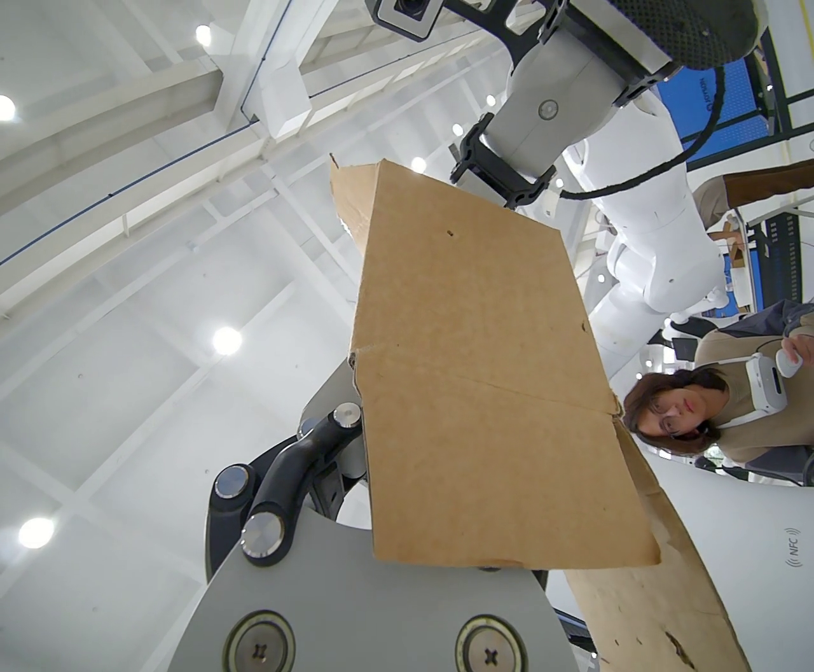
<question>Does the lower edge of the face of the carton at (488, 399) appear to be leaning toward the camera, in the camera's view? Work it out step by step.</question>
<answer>Normal (right, down, forward): (0.28, -0.48, -0.83)
Result: yep</answer>
